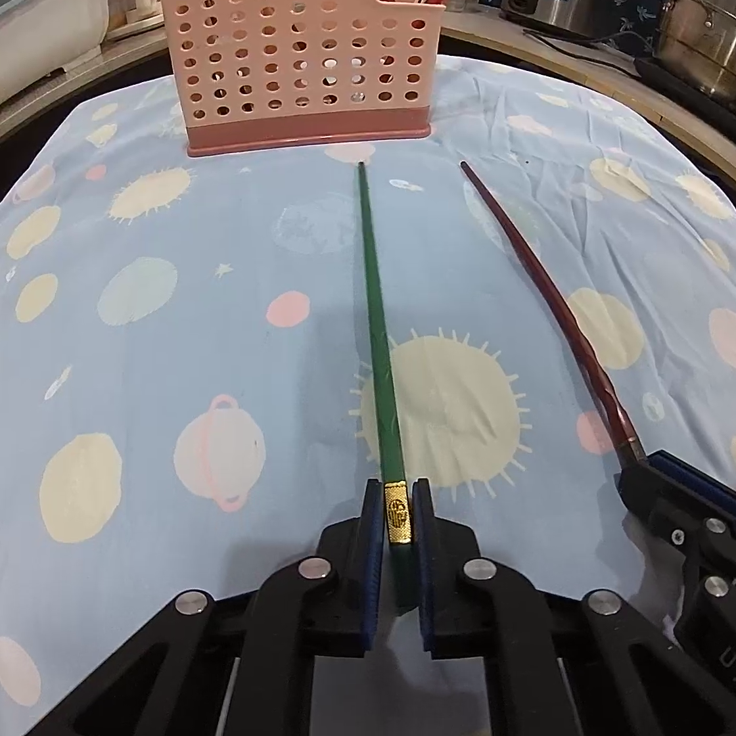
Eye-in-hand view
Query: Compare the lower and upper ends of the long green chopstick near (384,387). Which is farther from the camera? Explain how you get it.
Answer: Ends: upper (361,162); lower (410,611)
Axis, lower to upper (right, down, forward): (-0.07, -0.83, 0.55)
Result: Upper
